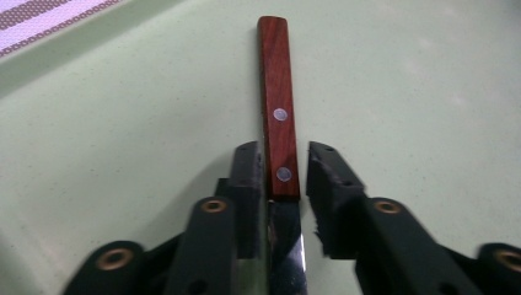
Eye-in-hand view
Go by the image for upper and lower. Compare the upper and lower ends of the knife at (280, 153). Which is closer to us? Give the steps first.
Ends: upper (271, 15); lower (289, 293)
Axis, lower to upper (right, down, forward): (-0.03, -0.93, 0.38)
Result: lower
